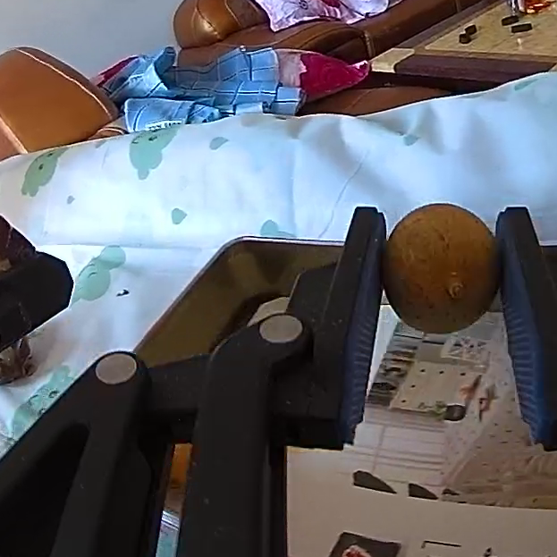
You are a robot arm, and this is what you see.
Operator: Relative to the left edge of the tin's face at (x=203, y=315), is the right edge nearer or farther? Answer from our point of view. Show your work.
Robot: Normal (right, down, forward): [0.84, 0.10, -0.53]
Result: Farther
